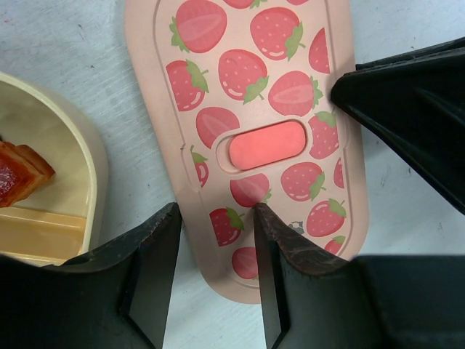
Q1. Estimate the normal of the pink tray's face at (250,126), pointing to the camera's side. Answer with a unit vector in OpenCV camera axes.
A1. x=0.23, y=0.22, z=-0.95

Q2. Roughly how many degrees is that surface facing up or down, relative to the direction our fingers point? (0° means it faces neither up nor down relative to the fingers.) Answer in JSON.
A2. {"direction": "up", "degrees": 37}

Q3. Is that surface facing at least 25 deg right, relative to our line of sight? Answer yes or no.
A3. No.

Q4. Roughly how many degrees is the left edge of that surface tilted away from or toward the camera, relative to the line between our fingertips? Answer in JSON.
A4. {"direction": "toward", "degrees": 13}

